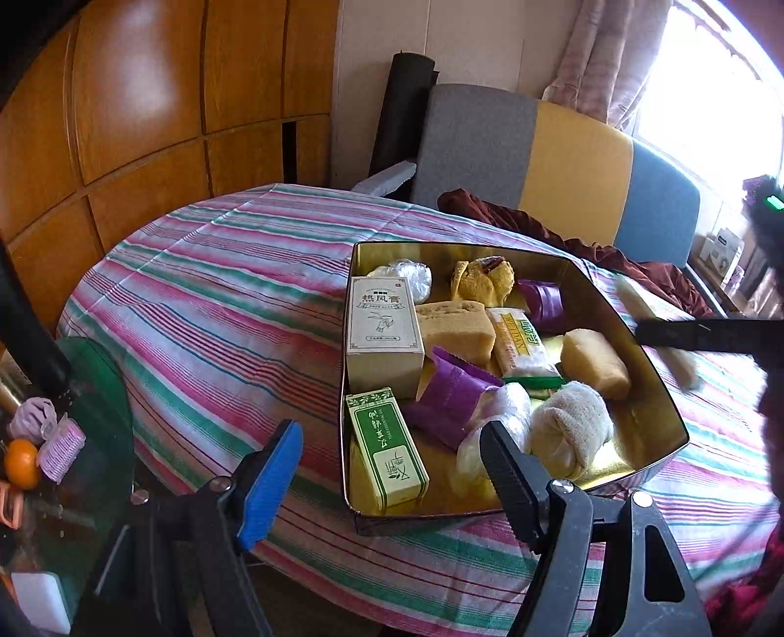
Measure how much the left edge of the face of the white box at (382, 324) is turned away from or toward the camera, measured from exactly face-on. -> 5 degrees toward the camera
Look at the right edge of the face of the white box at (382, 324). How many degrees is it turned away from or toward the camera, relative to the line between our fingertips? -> 3 degrees away from the camera
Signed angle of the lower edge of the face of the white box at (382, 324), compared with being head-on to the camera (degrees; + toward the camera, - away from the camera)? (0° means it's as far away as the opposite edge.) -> 51
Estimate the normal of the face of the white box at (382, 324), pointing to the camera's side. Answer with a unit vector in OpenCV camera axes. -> [0.07, -0.78, -0.62]
